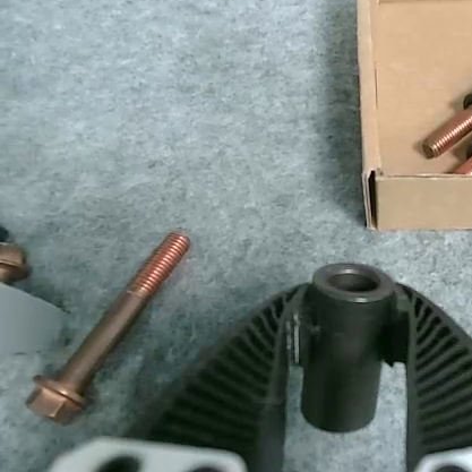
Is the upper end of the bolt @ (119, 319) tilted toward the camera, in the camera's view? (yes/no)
No
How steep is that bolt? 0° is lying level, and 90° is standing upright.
5°
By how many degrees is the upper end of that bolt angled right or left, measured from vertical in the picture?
37° right
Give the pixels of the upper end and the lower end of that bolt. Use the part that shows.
(183, 234) and (45, 417)
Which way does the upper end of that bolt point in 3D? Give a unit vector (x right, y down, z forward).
(0.50, -0.76, 0.43)
